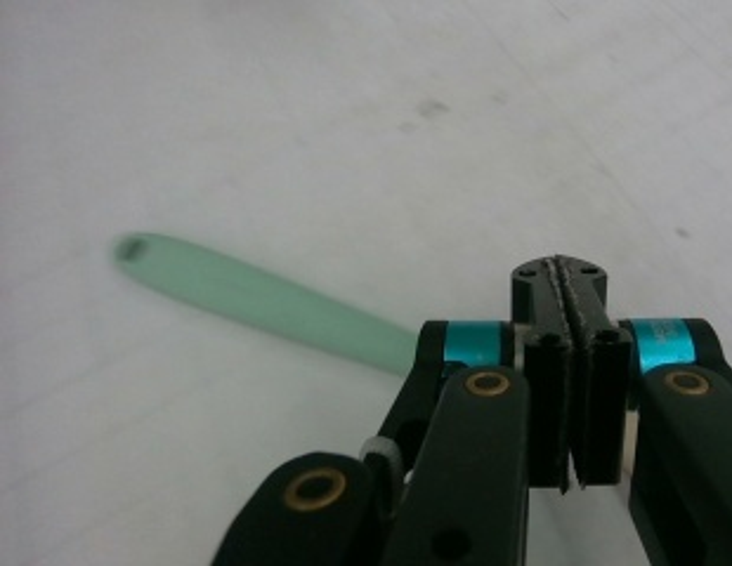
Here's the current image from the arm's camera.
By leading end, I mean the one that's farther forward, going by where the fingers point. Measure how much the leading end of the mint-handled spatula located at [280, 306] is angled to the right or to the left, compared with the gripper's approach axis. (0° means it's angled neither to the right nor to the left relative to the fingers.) 71 deg to the left.
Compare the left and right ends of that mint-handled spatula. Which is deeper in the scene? The left end.
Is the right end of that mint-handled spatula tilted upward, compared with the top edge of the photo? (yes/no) No.
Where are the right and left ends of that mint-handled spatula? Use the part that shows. [415, 356] and [117, 245]
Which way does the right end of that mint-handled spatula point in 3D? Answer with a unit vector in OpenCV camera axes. (0.84, 0.30, -0.46)
